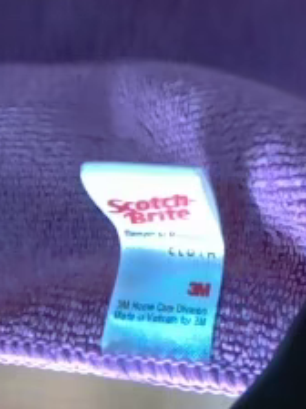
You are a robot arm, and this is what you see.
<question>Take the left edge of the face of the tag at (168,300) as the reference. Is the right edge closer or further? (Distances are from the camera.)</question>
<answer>Closer</answer>
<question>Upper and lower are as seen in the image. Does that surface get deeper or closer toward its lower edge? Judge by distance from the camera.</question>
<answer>Closer</answer>
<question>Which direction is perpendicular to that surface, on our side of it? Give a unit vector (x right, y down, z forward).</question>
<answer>(-0.57, -0.32, -0.75)</answer>
